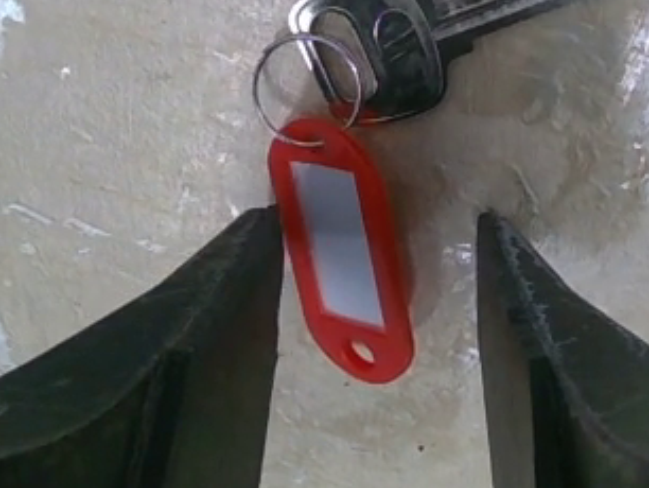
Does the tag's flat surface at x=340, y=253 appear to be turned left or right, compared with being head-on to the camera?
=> left
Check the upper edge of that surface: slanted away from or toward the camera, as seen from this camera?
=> toward
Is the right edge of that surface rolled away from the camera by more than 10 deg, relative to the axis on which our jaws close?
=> no
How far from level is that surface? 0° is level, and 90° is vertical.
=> 18 deg
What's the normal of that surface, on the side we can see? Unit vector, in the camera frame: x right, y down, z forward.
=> (-0.48, 0.52, -0.71)
